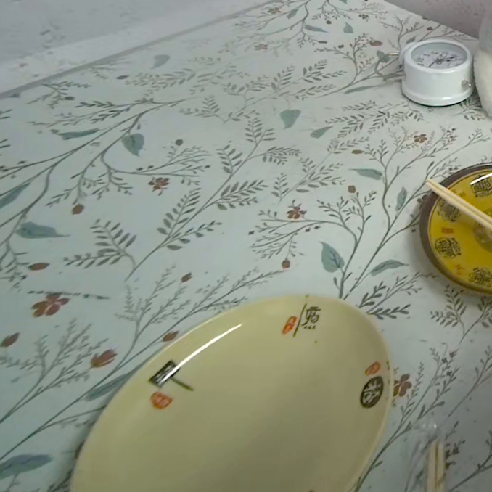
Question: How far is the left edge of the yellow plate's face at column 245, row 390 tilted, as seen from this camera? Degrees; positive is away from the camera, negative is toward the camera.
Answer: 8

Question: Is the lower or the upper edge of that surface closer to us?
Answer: the lower edge

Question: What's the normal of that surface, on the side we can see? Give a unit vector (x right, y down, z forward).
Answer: x=-0.10, y=-0.62, z=-0.78

